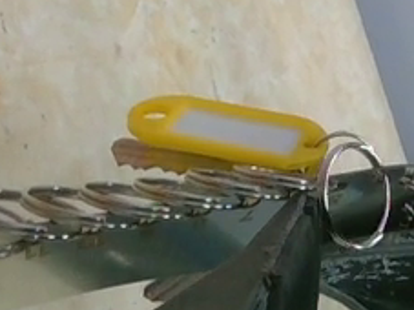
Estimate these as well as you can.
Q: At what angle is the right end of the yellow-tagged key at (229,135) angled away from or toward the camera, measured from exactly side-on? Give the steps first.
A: Ends: right (324,156); left (129,114)
Axis, left to right (right, down, forward): [0.98, 0.21, 0.00]
Result: 2° away
